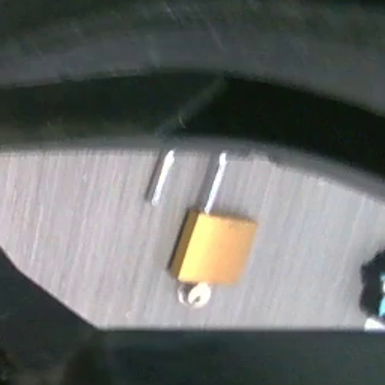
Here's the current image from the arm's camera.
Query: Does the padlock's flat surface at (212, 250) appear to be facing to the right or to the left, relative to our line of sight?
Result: right
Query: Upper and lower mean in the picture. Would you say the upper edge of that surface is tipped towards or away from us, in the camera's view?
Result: towards
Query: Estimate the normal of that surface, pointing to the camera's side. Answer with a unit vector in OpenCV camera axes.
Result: x=0.69, y=0.30, z=-0.65
